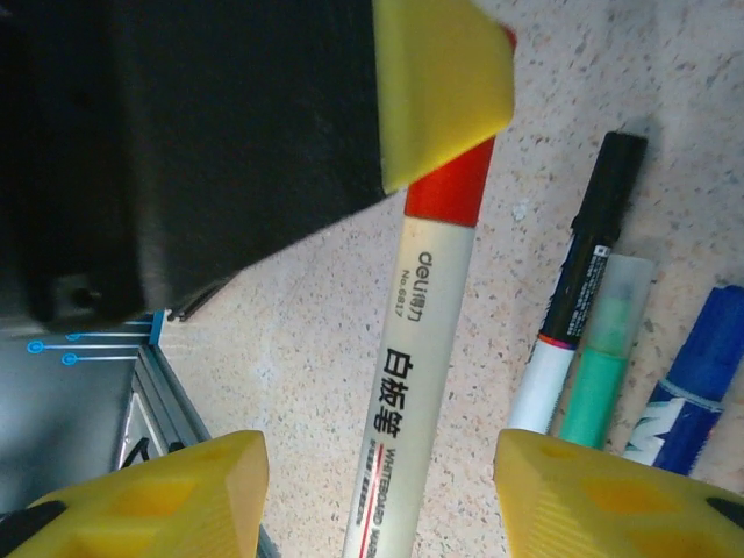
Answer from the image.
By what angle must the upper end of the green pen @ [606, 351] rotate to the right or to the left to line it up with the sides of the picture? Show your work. Ends: upper [633, 257]; lower [580, 445]
Result: turn it left by 16 degrees
